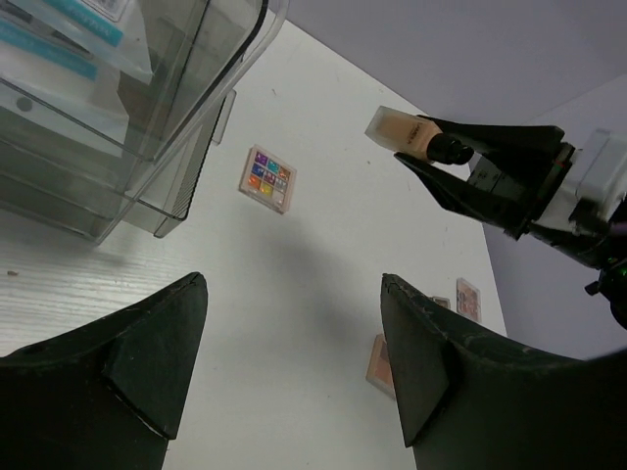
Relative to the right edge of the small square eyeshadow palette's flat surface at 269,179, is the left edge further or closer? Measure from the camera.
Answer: Closer.
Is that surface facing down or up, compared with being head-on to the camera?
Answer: Up.
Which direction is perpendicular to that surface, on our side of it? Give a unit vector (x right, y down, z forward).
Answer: [0.65, -0.29, -0.70]
